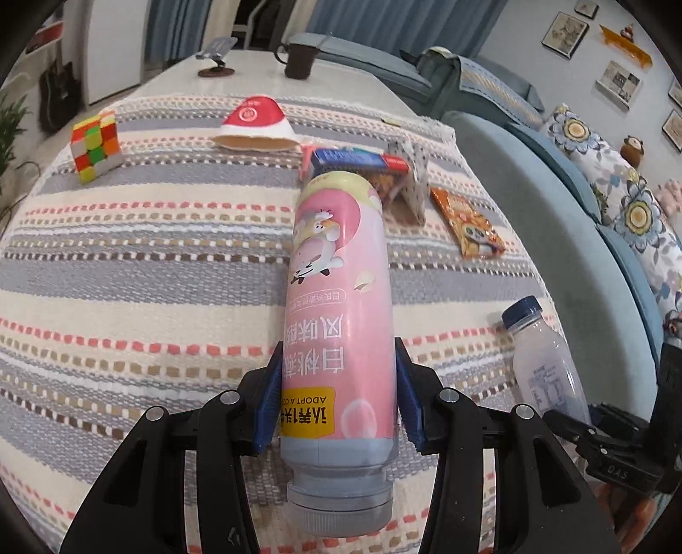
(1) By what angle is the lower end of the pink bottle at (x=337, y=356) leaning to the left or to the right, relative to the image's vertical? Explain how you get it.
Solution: Ends: lower (x=337, y=536); upper (x=339, y=171)
Result: 0 deg
